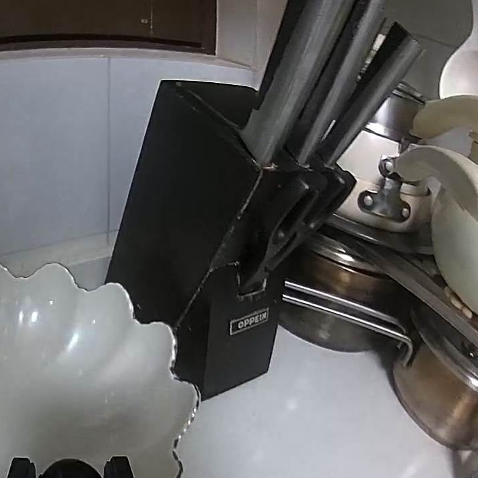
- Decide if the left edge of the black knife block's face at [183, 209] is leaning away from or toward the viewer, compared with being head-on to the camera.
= Away from the viewer.
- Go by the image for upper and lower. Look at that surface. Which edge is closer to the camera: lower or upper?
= The upper edge.
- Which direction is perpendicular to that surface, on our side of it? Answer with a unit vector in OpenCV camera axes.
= (-0.71, 0.14, -0.69)
